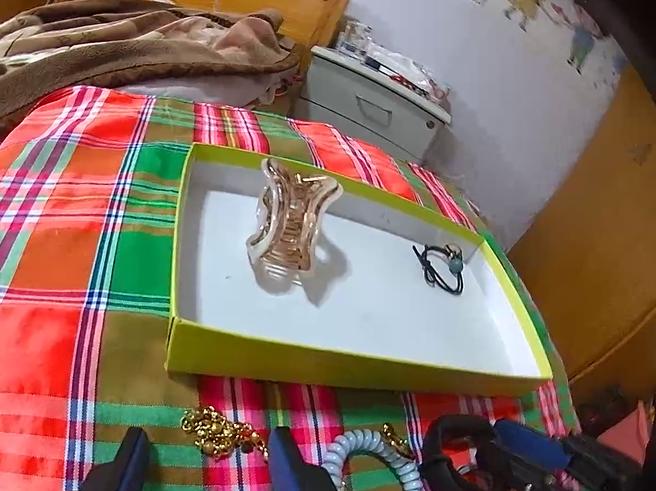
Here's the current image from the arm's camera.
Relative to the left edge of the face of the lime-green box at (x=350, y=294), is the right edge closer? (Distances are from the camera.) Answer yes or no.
no
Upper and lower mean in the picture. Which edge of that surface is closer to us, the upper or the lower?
lower
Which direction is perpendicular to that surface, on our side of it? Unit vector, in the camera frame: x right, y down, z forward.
x=0.44, y=-0.72, z=-0.54
